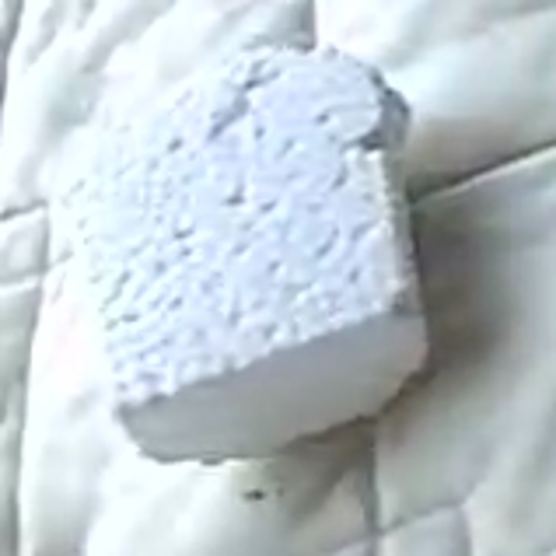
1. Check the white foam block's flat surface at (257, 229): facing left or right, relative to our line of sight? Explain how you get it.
Normal (right, down, forward): x=-0.32, y=-0.59, z=-0.74
Result: left
